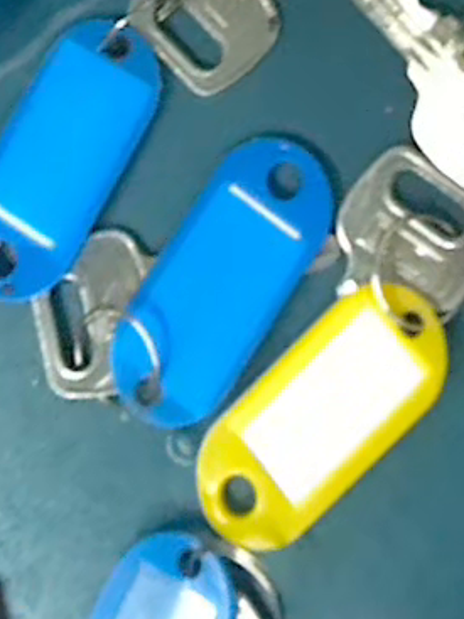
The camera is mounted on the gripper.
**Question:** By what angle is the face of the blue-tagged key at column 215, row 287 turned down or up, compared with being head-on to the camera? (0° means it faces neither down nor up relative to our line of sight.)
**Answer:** 0 degrees

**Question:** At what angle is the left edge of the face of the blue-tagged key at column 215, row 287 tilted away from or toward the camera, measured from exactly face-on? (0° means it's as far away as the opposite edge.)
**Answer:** Away by 9 degrees

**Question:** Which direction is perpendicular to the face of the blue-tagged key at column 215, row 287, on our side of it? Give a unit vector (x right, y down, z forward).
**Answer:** x=-0.14, y=0.01, z=-0.99

